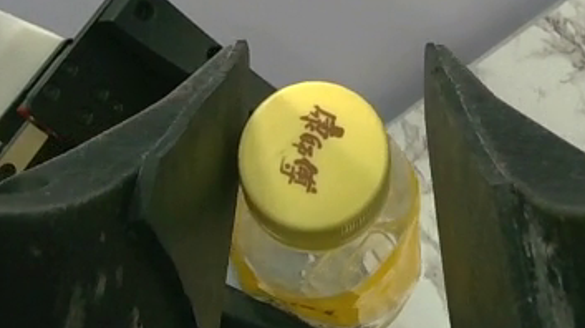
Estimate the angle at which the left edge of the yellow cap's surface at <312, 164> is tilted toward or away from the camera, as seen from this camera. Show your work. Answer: Normal (right, down, forward): [-0.06, -0.24, -0.97]
Result: away by 2°
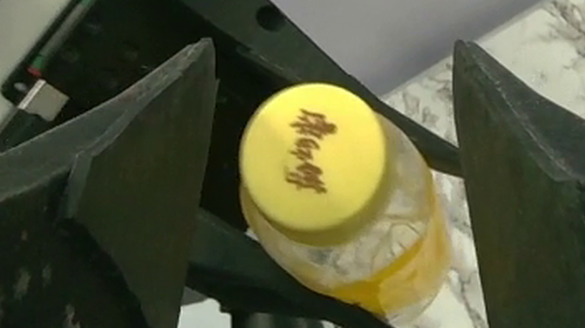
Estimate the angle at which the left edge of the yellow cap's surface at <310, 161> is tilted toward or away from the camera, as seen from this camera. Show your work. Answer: Normal (right, down, forward): [-0.18, -0.21, -0.96]
Result: away by 9°
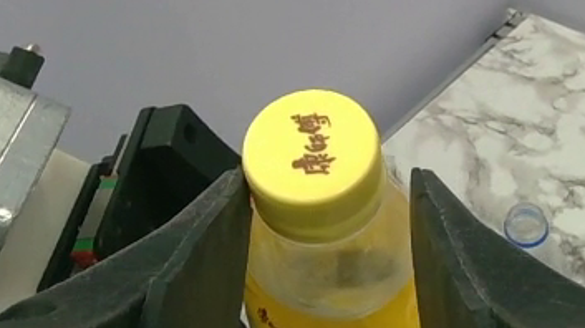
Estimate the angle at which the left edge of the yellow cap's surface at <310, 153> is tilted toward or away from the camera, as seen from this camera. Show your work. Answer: Normal (right, down, forward): [-0.16, -0.50, -0.85]
Result: away by 9°
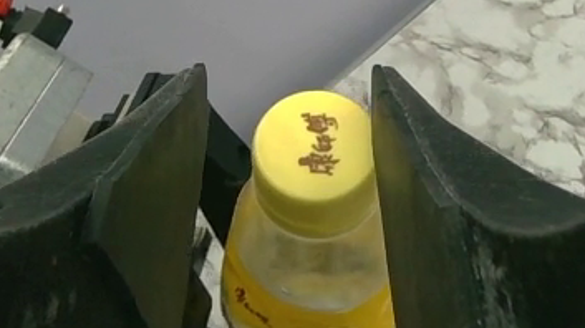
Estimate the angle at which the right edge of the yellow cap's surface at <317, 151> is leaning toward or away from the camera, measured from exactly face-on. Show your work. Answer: Normal (right, down, forward): [-0.03, -0.46, -0.89]
Result: 0°
